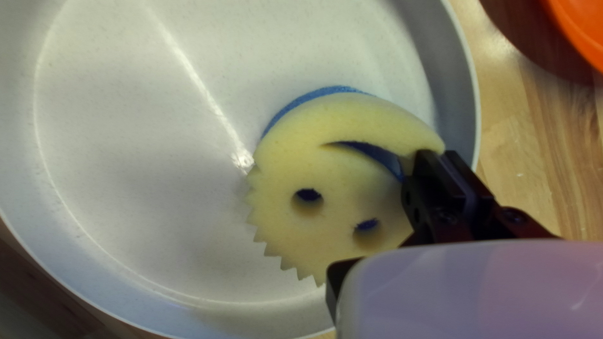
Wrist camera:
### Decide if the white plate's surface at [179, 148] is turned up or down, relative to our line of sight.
Down

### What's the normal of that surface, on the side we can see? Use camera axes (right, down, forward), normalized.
[0.07, 0.41, -0.91]

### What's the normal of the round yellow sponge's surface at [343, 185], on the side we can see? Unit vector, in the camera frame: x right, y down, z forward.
[-0.05, 0.45, -0.89]

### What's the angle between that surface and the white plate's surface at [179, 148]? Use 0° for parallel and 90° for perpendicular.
7 degrees

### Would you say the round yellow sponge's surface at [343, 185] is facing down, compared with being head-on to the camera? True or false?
True

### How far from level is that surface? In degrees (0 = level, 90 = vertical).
8 degrees

